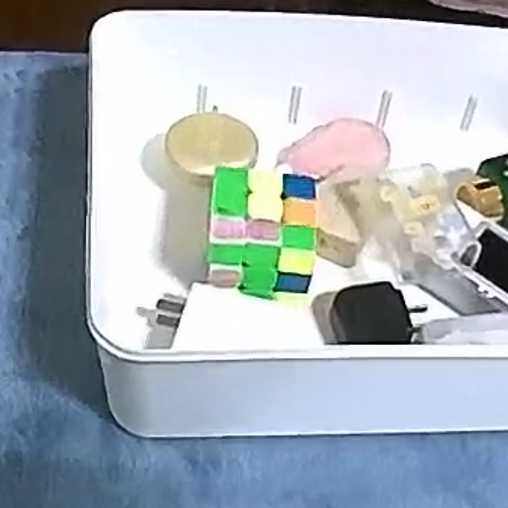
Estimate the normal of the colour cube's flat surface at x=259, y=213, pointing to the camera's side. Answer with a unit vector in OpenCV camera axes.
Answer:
(0.12, -0.64, -0.76)
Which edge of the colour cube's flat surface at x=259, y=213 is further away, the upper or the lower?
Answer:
The upper edge.
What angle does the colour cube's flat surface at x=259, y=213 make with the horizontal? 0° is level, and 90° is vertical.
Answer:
1°.
